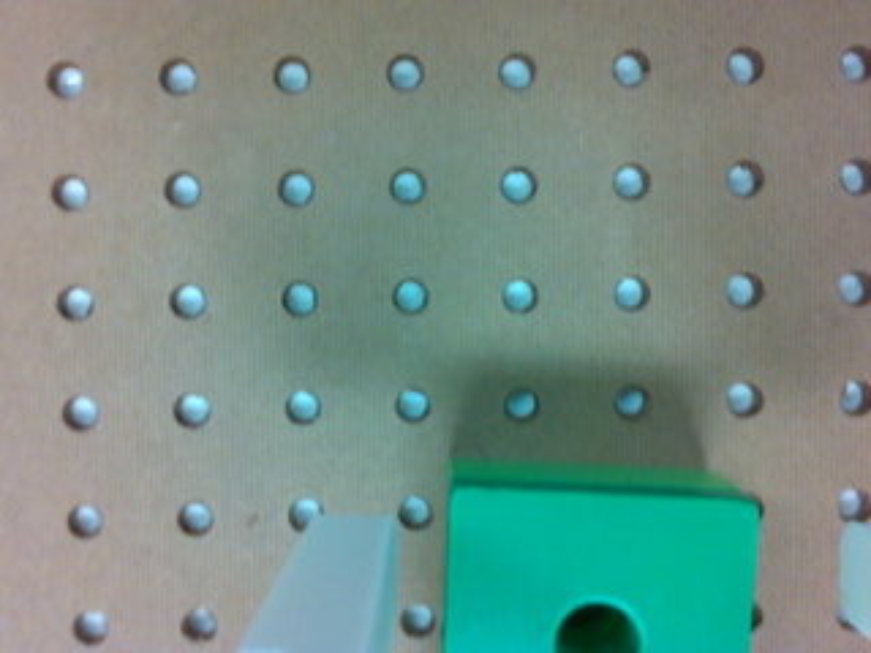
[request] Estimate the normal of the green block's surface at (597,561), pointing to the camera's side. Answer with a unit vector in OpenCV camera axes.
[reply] (0.01, 0.06, -1.00)
